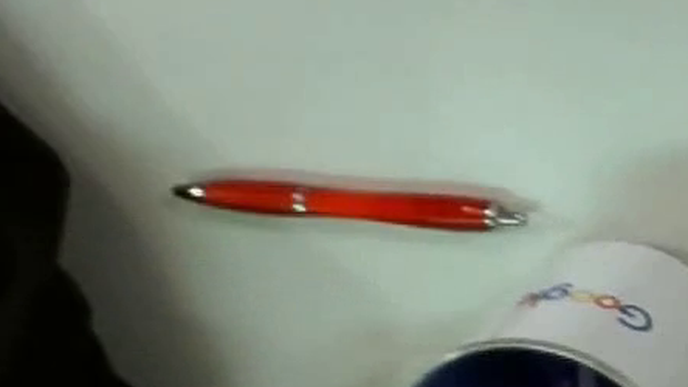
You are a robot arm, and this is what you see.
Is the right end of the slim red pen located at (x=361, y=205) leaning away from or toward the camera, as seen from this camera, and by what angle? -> toward the camera by 30 deg
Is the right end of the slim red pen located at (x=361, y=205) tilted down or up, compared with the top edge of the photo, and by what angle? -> down by 5 deg
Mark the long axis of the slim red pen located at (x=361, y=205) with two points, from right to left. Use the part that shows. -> (x=527, y=219) and (x=174, y=189)
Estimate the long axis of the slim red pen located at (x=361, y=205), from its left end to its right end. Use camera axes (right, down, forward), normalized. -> [0.86, 0.07, -0.51]
